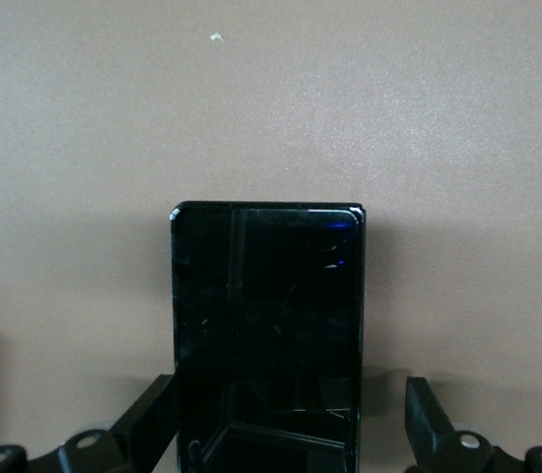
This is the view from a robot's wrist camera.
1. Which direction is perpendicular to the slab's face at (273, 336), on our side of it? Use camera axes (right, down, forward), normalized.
(-0.19, 0.10, -0.98)
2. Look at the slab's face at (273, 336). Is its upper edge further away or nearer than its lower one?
Nearer.
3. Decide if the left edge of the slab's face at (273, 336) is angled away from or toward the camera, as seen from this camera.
Away.
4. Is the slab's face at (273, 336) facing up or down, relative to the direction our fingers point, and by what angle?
1° down.
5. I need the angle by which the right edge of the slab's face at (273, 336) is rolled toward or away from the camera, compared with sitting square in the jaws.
4° toward.
